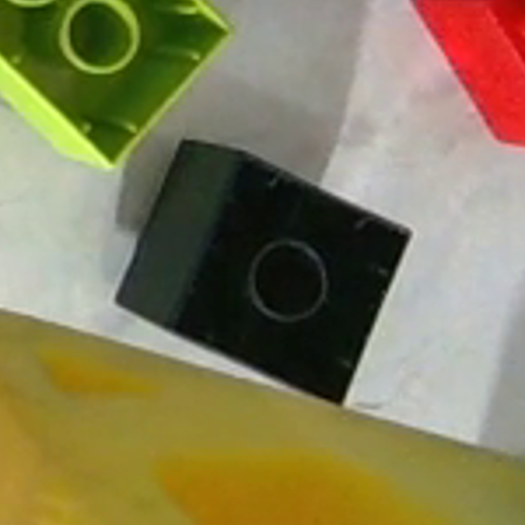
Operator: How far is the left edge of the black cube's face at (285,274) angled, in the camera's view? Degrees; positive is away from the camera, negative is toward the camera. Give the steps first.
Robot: Normal (right, down, forward): (0.49, 0.17, -0.85)
Result: -31
